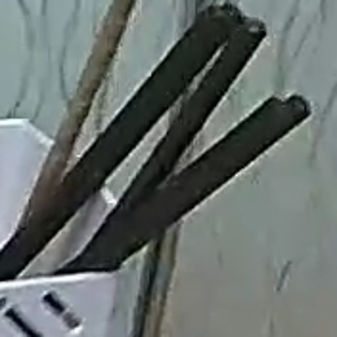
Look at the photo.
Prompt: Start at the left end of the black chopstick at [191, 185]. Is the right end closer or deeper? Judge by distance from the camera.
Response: closer

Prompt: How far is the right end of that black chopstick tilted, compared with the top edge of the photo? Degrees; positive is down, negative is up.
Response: -37

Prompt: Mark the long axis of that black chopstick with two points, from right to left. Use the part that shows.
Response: [305, 98] and [75, 270]

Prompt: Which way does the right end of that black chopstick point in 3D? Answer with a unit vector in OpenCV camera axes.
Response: [0.74, -0.55, -0.38]

